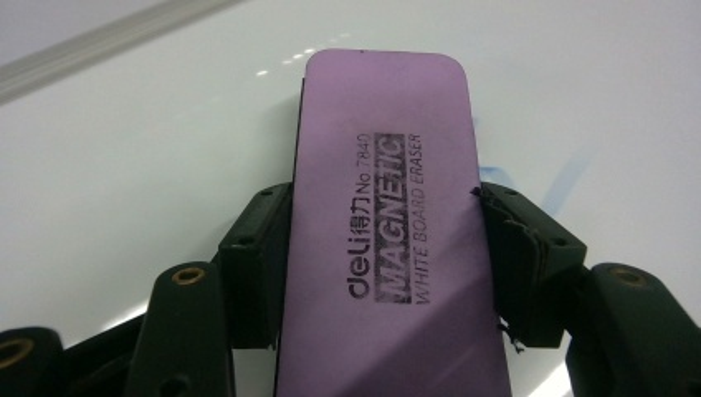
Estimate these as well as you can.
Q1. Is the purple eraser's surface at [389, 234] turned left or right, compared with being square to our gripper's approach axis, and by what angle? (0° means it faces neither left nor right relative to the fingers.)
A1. Right by 3°

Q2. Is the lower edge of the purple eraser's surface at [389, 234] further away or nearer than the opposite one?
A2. Nearer

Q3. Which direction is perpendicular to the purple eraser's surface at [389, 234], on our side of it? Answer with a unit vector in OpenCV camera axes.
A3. [0.04, -0.39, -0.92]

